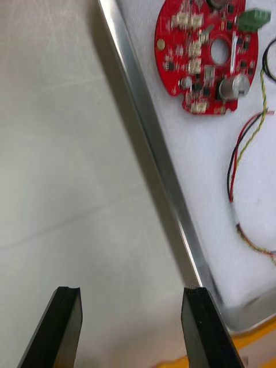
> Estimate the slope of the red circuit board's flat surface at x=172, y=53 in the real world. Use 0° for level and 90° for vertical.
1 degree
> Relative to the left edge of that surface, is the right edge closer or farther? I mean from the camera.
farther
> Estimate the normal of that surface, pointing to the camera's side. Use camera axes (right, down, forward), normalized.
(0.27, 0.23, -0.93)
